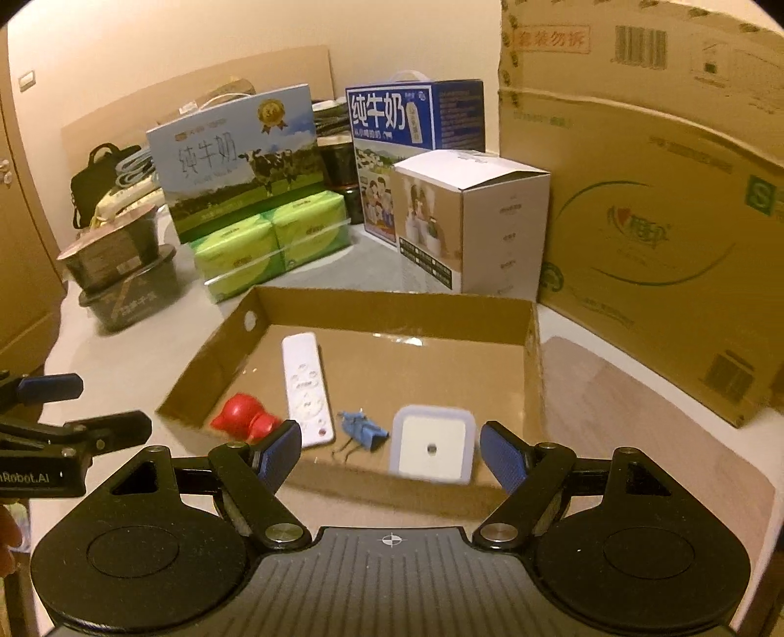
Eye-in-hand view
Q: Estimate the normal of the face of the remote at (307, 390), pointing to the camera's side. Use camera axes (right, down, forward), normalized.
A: [-0.09, -0.72, -0.69]
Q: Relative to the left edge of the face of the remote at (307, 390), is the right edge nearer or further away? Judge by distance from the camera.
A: nearer
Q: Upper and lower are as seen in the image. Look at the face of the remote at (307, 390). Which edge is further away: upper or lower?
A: upper
